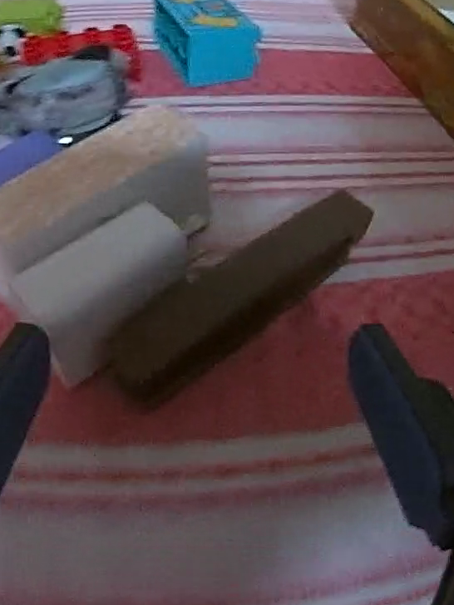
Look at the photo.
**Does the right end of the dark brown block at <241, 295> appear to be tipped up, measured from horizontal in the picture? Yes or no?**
yes

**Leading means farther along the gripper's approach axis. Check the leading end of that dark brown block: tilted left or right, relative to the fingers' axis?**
right

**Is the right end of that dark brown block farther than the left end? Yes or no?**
yes

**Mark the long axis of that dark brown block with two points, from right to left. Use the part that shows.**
<363, 198> and <115, 387>

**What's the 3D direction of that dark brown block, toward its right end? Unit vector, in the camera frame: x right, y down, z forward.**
[0.74, -0.56, 0.38]

